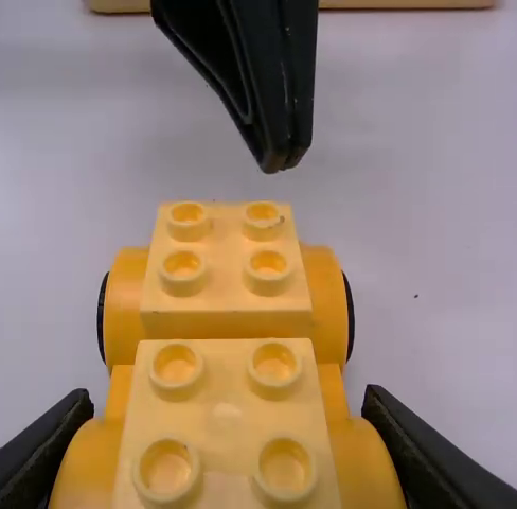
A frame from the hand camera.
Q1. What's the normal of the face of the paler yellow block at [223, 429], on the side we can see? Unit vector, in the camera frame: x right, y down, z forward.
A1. [0.05, -0.69, -0.72]

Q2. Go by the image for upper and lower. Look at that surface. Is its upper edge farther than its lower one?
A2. yes

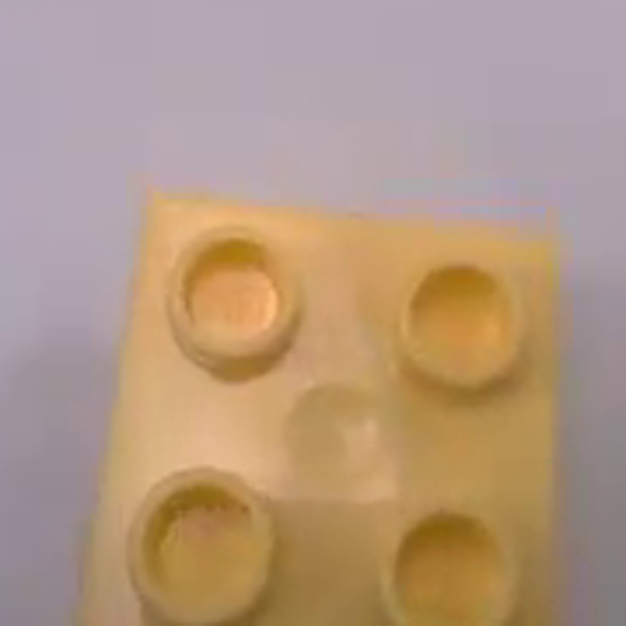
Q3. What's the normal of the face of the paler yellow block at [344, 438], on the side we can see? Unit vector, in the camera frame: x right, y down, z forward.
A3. [0.04, -0.26, -0.96]

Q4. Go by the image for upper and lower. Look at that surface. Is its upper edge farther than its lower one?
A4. yes

